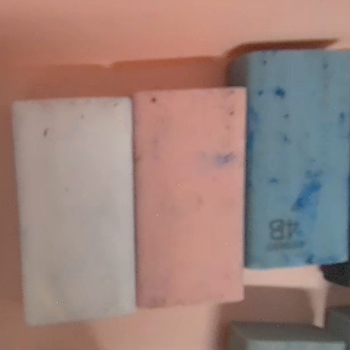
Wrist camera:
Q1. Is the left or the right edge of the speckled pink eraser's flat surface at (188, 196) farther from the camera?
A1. right

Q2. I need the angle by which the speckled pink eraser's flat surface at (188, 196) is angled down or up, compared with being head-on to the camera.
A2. down by 8 degrees

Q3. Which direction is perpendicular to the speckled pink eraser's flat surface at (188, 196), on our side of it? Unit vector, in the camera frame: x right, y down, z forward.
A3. (0.39, 0.08, -0.92)

